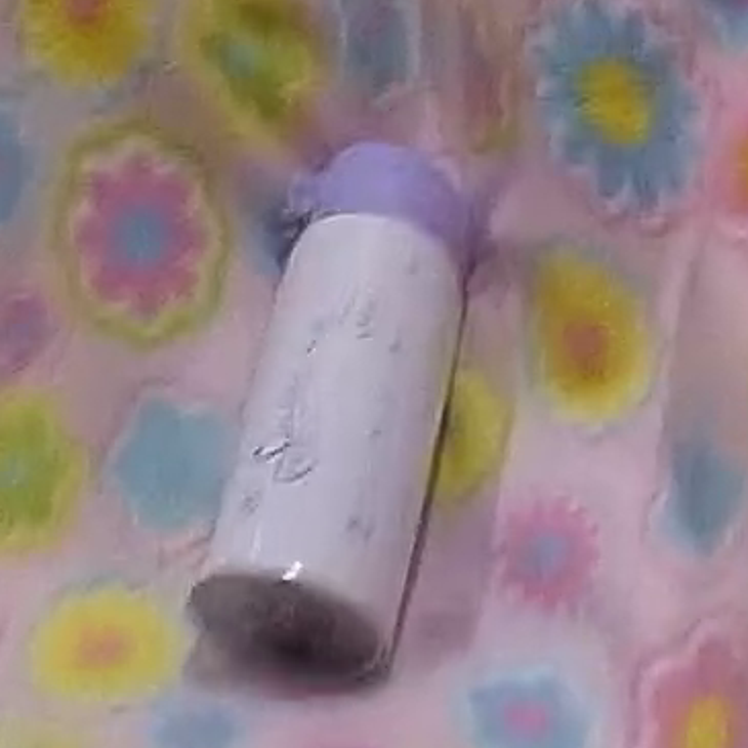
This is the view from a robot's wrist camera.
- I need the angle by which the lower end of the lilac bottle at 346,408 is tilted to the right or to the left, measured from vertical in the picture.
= 15° to the left
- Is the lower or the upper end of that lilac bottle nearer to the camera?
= the lower end
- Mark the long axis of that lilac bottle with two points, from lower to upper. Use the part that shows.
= 273,666 and 410,150
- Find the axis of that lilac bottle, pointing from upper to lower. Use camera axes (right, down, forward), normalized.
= x=-0.21, y=0.76, z=-0.61
